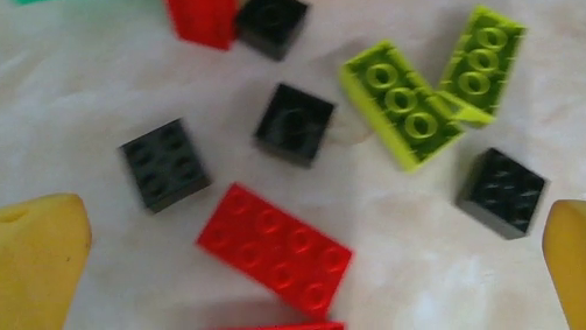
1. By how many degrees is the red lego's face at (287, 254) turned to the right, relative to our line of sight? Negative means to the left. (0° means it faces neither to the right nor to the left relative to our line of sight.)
1
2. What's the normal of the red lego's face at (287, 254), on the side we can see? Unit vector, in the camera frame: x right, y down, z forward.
(0.04, -0.22, -0.98)
